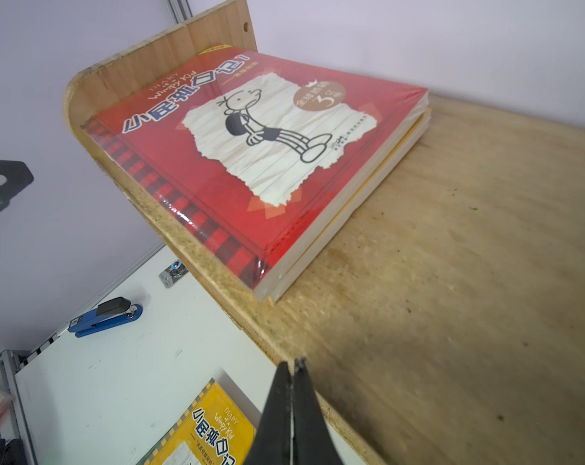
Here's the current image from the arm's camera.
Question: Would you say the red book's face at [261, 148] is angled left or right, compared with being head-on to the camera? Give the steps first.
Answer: Normal (right, down, forward): (-0.20, -0.58, -0.79)
Result: left

